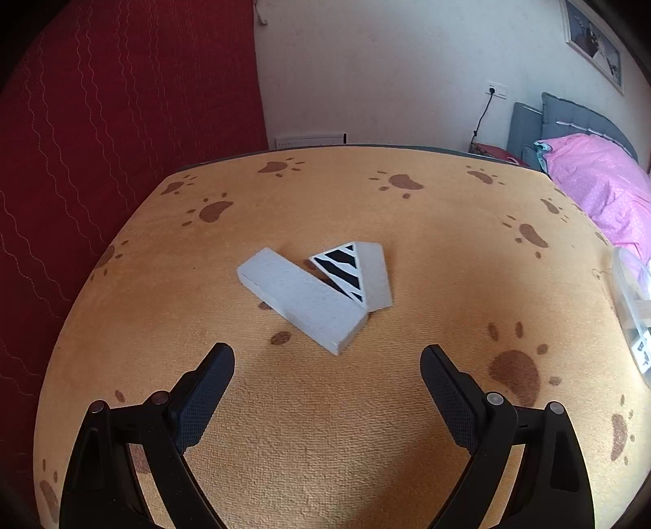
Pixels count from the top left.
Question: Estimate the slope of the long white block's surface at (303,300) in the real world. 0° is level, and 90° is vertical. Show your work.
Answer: Normal (right, down, forward): (-0.06, -0.67, -0.74)
Up: (-0.04, -0.70, -0.71)
Result: 3°

